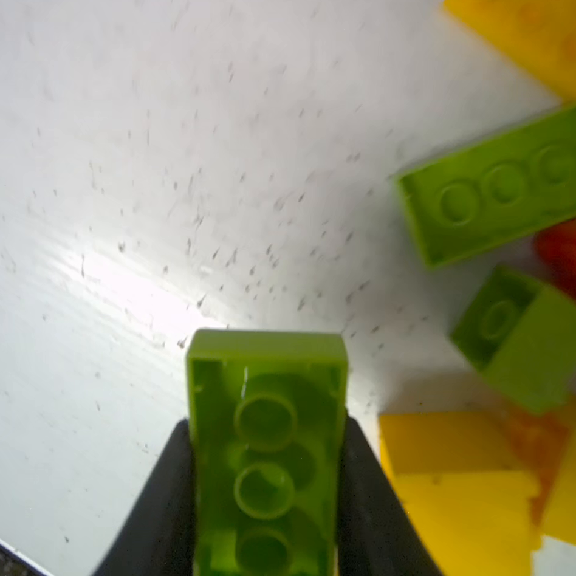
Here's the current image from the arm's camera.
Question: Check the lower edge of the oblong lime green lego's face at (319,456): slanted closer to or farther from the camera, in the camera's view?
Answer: Farther

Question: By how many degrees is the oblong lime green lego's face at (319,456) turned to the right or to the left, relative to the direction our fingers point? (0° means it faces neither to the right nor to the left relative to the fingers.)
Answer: 2 deg left

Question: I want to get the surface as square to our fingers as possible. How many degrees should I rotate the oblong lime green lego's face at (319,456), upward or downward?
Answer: Turn it 24 deg down

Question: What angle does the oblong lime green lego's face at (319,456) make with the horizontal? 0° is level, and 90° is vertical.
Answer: 5 deg

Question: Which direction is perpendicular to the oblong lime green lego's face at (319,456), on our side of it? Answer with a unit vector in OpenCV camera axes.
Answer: (0.02, 0.24, -0.97)

